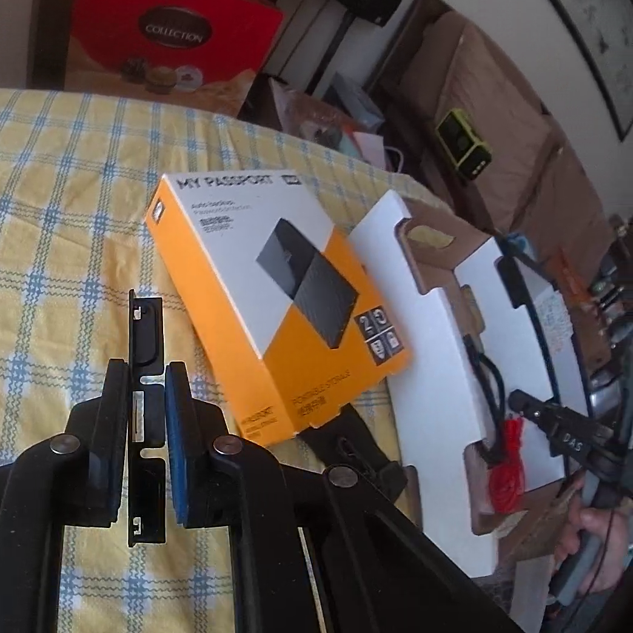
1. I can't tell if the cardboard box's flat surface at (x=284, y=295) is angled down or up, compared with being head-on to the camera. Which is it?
Up.
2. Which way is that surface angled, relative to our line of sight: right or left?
Right.
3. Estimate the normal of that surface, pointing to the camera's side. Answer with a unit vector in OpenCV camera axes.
[0.57, -0.45, -0.68]
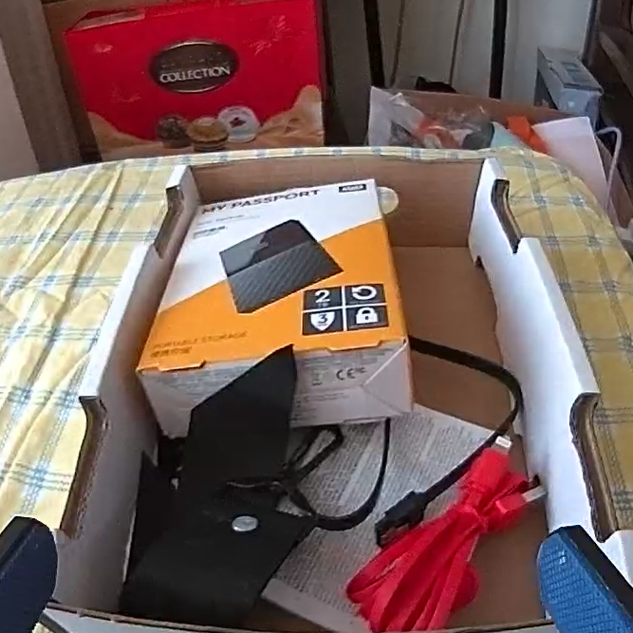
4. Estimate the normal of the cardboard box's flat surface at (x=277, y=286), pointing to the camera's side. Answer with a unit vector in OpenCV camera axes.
[-0.15, -0.79, -0.59]
